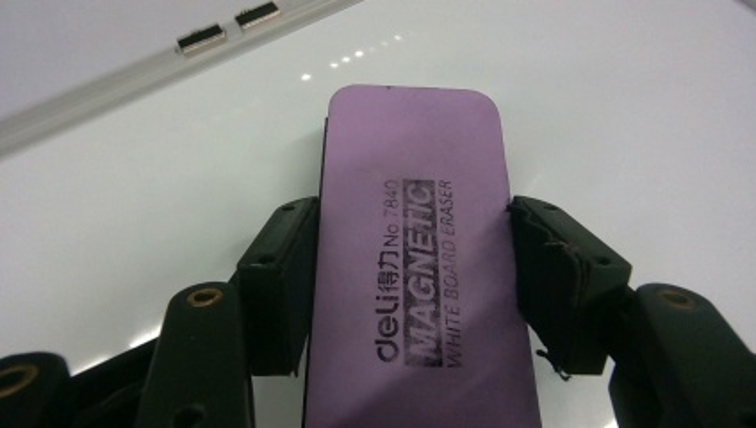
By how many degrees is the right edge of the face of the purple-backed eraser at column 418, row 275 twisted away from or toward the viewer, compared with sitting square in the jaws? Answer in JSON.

{"direction": "away", "degrees": 2}

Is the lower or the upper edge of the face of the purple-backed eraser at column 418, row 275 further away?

Upper.

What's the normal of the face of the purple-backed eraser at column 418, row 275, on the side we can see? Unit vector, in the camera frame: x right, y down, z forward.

[0.04, -0.40, -0.92]

